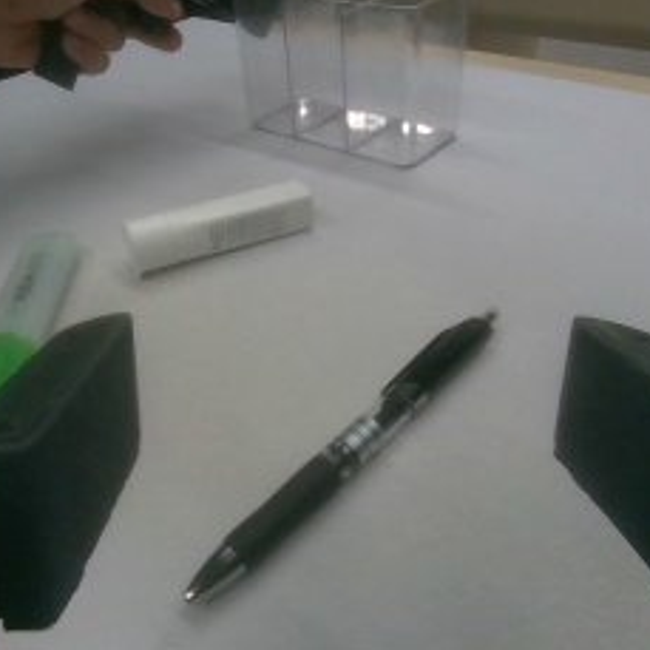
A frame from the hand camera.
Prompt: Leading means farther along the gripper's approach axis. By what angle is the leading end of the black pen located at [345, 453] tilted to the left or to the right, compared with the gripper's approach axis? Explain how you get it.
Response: Ends: right [492, 310]; left [188, 604]
Axis, left to right (right, down, forward): x=0.65, y=-0.50, z=0.57
Fingers: x=-0.06, y=-0.33, z=0.94
Result: right by 46°

